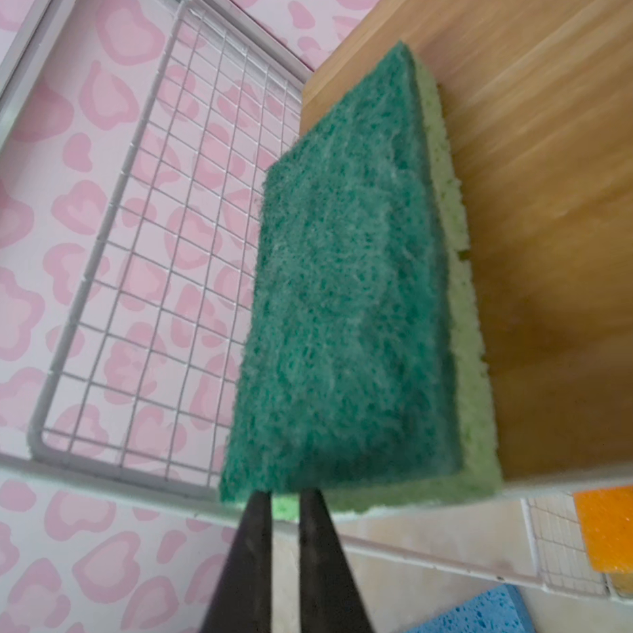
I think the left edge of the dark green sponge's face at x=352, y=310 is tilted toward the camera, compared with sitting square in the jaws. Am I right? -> Nope
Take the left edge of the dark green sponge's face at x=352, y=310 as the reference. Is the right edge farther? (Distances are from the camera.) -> Nope
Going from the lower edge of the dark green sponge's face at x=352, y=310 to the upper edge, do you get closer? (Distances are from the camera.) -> Nope
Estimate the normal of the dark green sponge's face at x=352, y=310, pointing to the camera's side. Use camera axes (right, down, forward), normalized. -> [-0.73, -0.33, -0.60]
